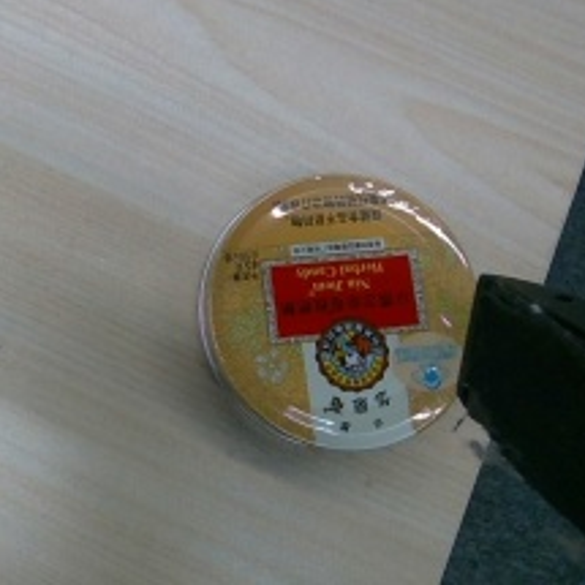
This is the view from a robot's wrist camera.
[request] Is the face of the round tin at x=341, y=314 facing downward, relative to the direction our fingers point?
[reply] No.
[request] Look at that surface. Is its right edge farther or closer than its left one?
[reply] Farther.
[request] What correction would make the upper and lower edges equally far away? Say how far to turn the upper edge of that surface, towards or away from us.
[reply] Turn it towards us by 4°.
